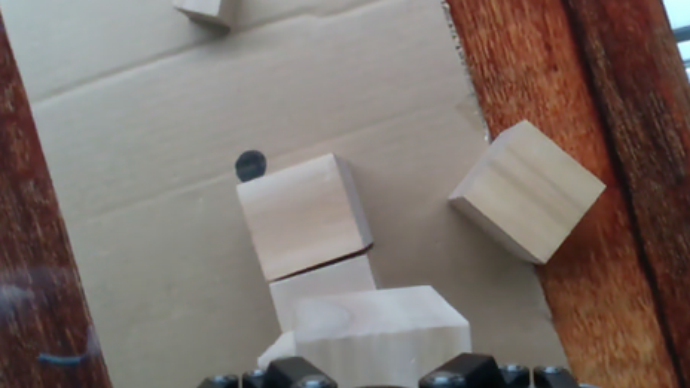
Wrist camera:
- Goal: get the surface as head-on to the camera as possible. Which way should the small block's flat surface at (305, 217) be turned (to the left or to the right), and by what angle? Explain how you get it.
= Normal (right, down, forward): x=-0.14, y=-0.02, z=-0.99
Result: turn it right by 12 degrees
